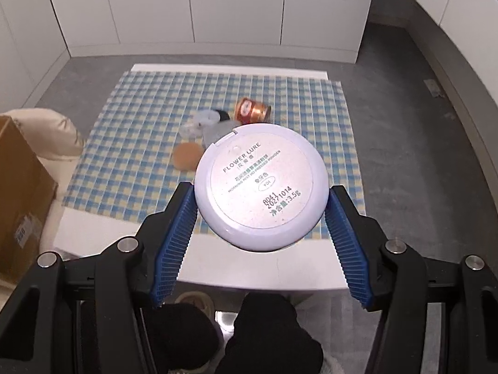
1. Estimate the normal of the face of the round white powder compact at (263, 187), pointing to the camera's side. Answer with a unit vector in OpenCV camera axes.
(-0.04, -0.29, -0.96)
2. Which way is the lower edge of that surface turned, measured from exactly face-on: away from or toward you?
toward me
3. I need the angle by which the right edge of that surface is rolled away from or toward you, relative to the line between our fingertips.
1° toward me
